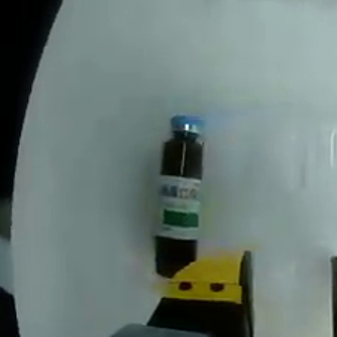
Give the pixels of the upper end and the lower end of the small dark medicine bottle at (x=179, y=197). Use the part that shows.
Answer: (x=190, y=116) and (x=173, y=277)
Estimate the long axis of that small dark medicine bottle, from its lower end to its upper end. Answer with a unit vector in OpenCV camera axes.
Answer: [0.15, -0.99, -0.08]
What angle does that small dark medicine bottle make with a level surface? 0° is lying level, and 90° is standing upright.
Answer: 8 degrees.
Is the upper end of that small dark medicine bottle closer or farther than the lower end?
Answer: Closer.
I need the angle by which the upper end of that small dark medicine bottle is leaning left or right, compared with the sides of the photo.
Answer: 6 degrees right.
